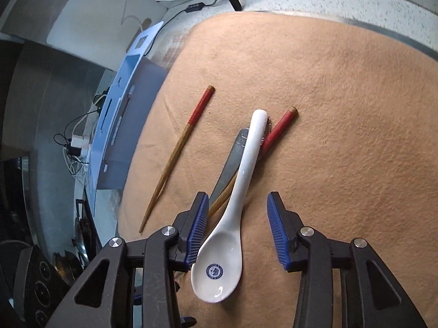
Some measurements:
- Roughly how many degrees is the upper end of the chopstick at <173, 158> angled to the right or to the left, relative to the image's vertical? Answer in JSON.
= {"direction": "right", "degrees": 27}
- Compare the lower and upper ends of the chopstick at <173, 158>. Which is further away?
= Lower.
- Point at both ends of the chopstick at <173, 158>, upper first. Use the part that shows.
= <213, 86> and <140, 233>
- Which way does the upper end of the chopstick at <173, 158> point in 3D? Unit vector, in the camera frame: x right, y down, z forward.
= [0.50, -0.82, -0.27]
